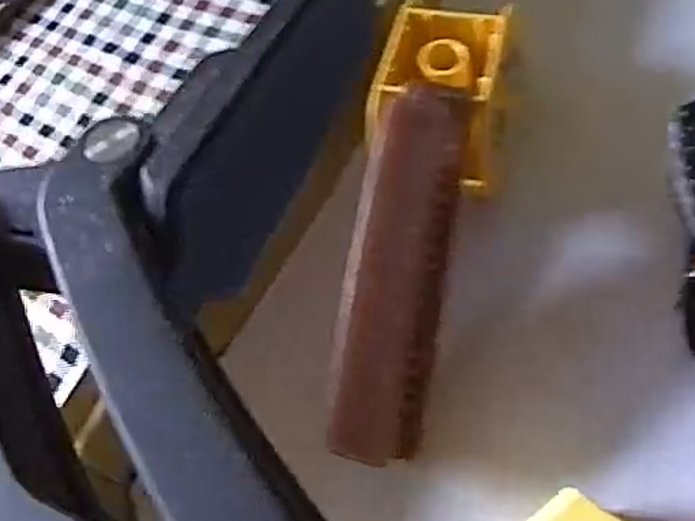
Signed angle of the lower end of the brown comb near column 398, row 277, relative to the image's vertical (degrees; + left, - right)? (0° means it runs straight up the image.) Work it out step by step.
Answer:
Ends: lower column 371, row 465; upper column 435, row 87
Result: 10
